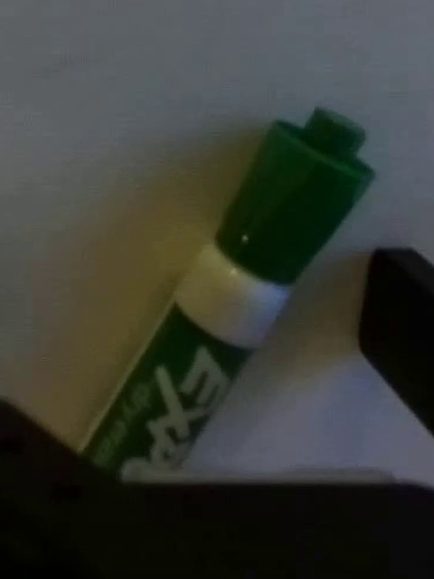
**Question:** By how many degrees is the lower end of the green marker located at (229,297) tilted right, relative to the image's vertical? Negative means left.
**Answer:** -31

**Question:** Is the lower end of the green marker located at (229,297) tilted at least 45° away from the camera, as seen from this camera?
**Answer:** No

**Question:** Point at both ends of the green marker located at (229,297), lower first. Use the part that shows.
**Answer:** (117,480) and (340,115)

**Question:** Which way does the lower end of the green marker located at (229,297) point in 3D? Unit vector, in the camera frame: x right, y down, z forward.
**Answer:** x=-0.48, y=0.80, z=0.36

